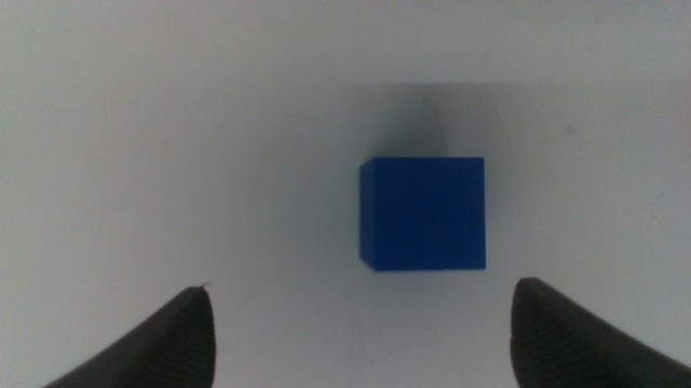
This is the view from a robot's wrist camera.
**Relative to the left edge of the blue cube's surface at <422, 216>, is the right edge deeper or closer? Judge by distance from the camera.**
Deeper

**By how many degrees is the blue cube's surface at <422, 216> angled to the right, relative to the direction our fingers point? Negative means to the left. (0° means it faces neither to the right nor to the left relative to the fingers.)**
5

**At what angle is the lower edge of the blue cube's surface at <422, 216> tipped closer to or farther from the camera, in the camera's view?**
Closer to the camera by 1°

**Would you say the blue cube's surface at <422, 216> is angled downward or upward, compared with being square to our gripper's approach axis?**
Upward

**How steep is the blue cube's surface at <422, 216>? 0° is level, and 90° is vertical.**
2°

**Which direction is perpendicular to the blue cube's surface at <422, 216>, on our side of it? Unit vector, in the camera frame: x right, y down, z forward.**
(0.08, -0.06, -1.00)

